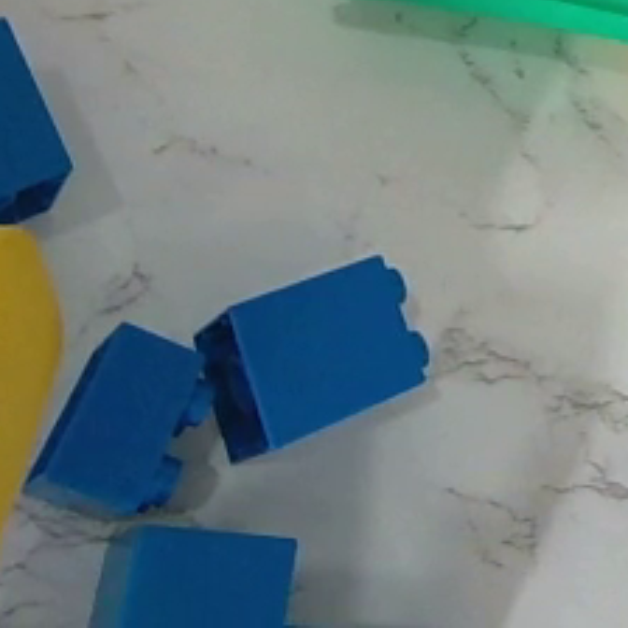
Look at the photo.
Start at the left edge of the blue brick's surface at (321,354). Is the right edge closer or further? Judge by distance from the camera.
further
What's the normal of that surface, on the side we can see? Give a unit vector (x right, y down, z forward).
[0.33, -0.18, -0.93]
